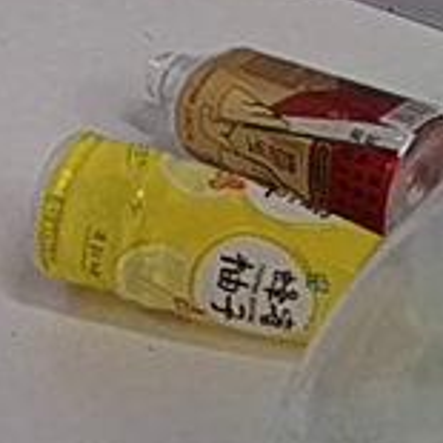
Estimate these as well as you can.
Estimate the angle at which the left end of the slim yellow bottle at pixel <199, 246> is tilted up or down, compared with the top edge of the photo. up by 16 deg
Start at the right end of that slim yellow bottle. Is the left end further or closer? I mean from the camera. further
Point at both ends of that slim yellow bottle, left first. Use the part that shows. <36, 198> and <362, 294>
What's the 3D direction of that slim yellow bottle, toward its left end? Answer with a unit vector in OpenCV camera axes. (-0.94, -0.28, 0.22)
